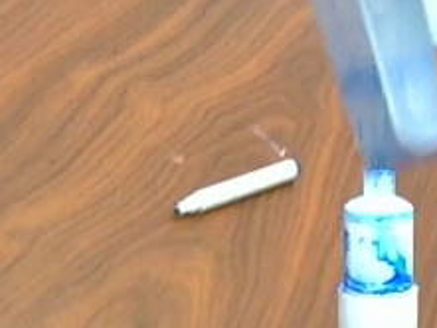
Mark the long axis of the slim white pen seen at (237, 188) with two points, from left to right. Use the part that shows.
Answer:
(175, 210) and (299, 167)
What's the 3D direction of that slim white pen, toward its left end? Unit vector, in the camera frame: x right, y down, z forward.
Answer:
(-0.73, 0.25, -0.64)
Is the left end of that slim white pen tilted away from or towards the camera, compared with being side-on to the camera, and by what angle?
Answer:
towards the camera by 40°
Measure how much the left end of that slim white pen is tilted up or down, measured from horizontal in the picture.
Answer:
down by 19°
